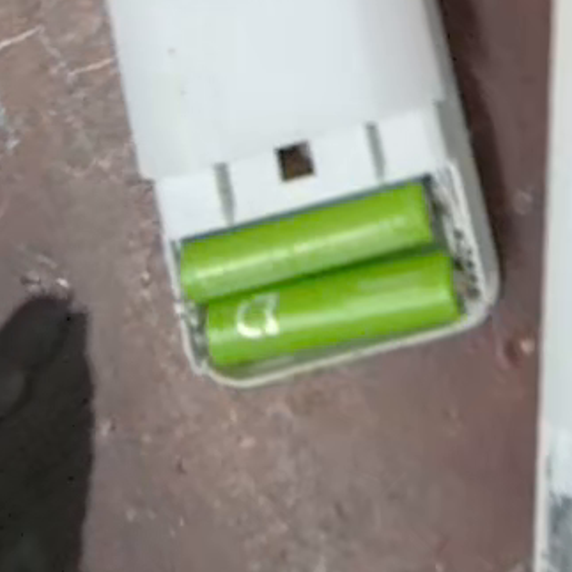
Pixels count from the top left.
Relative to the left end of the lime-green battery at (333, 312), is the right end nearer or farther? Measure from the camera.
Nearer
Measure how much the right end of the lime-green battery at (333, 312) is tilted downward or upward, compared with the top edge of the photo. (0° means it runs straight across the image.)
Up by 14°
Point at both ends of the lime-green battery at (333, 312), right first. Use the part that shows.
(456, 280) and (204, 344)
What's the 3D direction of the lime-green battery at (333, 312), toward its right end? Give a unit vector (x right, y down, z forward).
(0.92, -0.17, -0.35)
